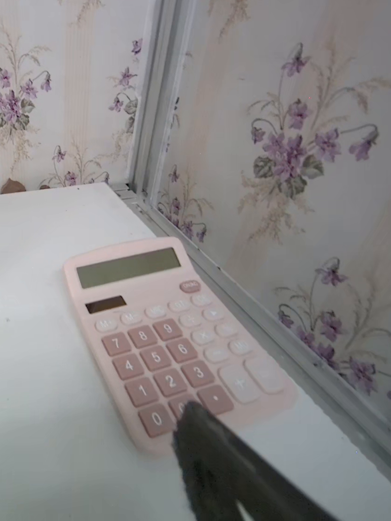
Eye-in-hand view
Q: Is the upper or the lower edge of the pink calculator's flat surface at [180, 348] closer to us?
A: Lower.
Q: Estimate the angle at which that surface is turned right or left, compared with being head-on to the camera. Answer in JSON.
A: {"direction": "right", "degrees": 21}
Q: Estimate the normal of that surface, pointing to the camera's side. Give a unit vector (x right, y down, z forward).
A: [0.29, -0.72, -0.63]
